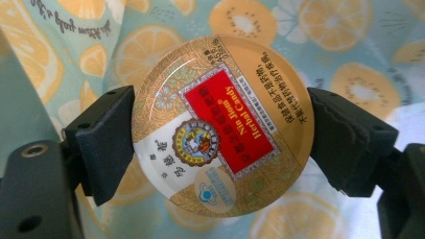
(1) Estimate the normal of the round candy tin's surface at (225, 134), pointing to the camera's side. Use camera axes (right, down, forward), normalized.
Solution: [0.03, 0.00, -1.00]
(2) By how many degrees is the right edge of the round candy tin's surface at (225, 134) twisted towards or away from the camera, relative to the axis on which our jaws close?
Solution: 1 degree towards
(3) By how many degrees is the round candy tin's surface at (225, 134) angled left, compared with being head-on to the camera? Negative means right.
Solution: -5
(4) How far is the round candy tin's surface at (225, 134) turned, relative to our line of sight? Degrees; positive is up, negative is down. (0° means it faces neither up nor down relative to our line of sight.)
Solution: -4
